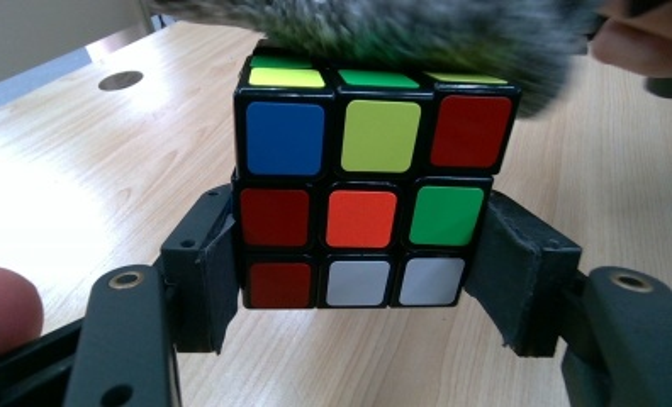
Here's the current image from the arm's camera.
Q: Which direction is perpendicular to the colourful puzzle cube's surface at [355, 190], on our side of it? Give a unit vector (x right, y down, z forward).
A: x=0.11, y=0.44, z=-0.89
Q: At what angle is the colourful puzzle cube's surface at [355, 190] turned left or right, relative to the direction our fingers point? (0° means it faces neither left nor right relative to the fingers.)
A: Right by 3 degrees.
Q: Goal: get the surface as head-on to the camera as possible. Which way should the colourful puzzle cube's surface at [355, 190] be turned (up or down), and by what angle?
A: Turn it up by 25 degrees.
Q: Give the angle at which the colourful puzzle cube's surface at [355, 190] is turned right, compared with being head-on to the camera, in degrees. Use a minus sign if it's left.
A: 10
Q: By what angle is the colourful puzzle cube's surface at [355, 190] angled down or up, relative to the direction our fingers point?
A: Down by 9 degrees.
